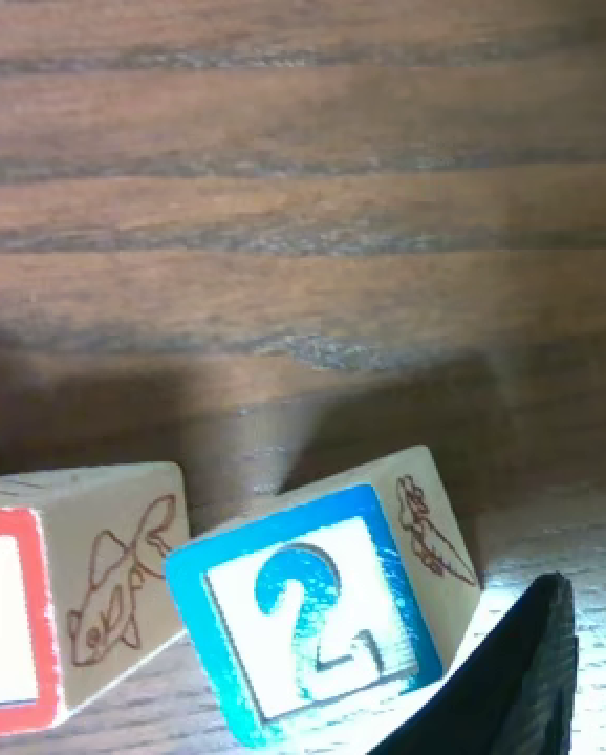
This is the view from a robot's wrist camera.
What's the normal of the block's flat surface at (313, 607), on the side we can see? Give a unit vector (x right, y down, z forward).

x=-0.37, y=0.05, z=-0.93

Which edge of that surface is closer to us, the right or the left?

the right edge

